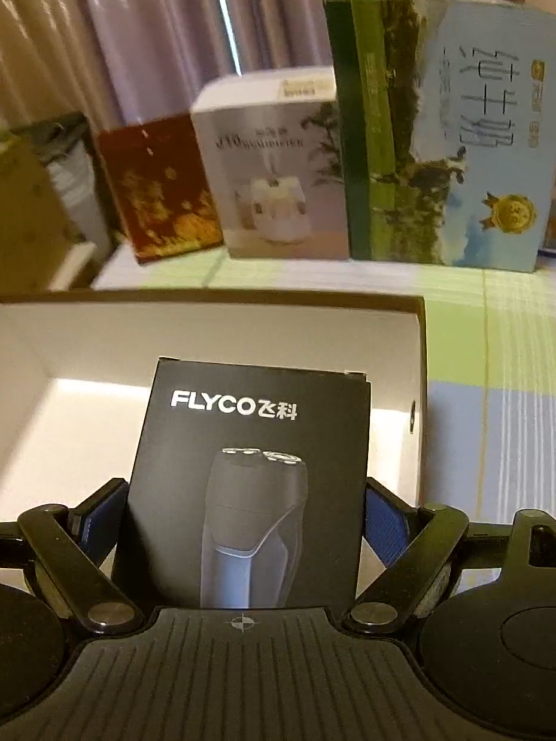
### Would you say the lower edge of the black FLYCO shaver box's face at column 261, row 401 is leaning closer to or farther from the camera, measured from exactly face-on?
Closer to the camera.

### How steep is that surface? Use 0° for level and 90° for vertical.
16°.

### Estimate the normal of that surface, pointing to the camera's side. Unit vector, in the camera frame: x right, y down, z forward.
x=-0.03, y=-0.41, z=-0.91

